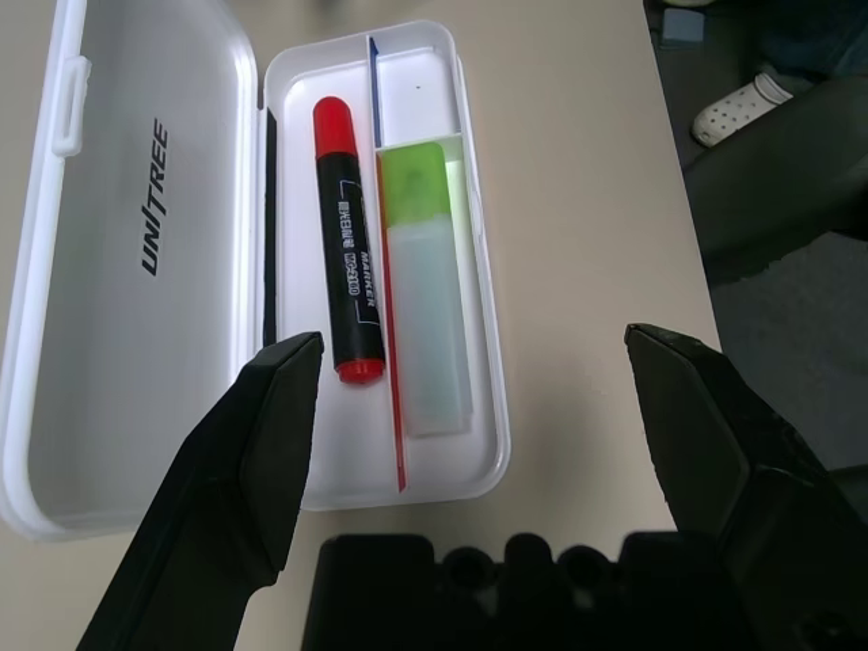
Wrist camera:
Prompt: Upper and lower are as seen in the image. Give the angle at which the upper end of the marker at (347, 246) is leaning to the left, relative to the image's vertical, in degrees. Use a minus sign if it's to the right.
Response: 7

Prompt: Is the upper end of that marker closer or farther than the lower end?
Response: Farther

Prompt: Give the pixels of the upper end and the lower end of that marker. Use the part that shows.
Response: (330, 98) and (363, 384)

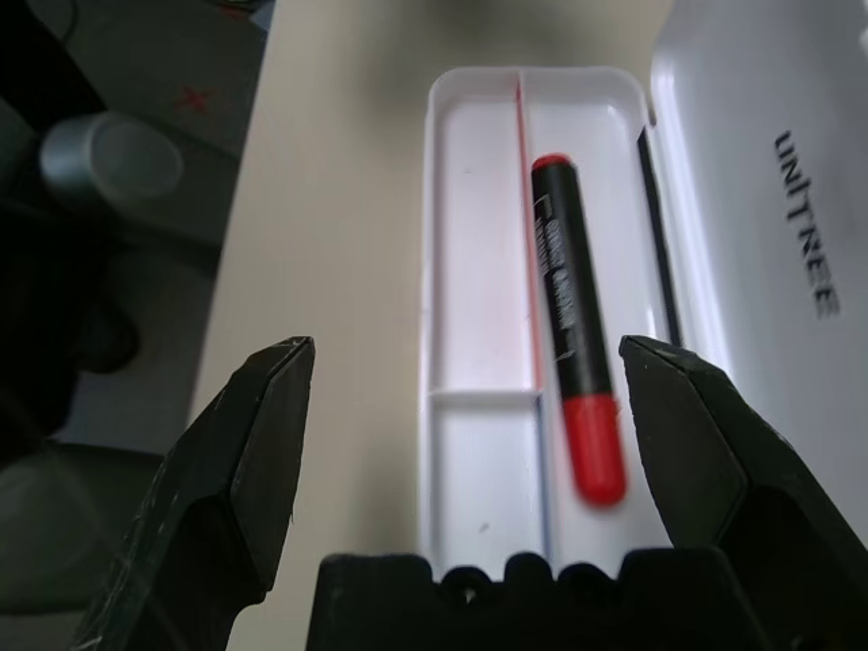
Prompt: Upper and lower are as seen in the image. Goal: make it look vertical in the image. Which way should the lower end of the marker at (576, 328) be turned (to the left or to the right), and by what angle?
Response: Turn it left by 9°

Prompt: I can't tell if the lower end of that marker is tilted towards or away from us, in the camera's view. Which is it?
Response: Towards

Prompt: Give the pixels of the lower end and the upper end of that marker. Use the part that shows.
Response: (603, 505) and (548, 155)

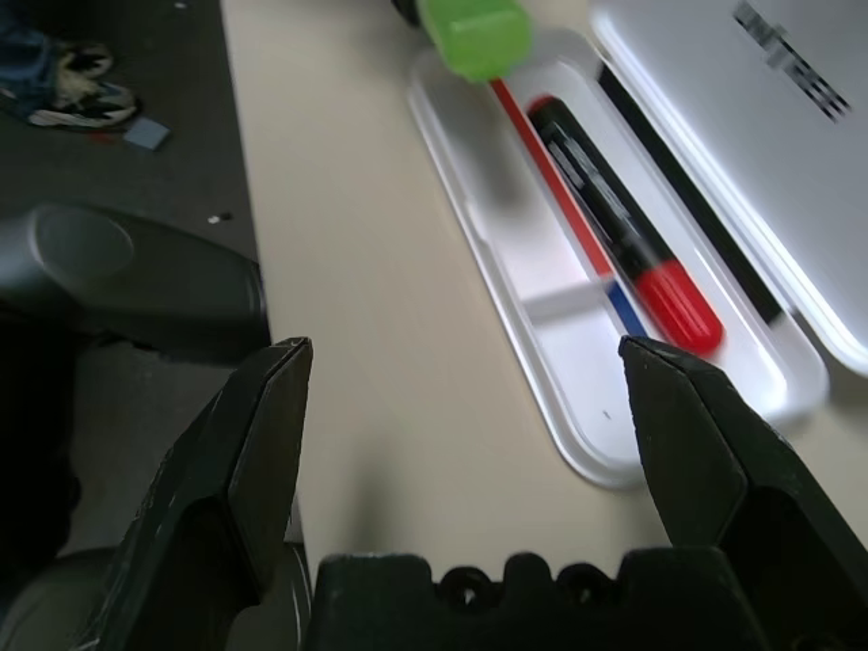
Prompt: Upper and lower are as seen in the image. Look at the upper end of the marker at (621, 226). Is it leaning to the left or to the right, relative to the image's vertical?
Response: Left

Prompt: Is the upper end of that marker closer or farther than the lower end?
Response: Farther

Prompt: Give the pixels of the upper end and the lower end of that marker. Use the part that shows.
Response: (537, 99) and (707, 356)

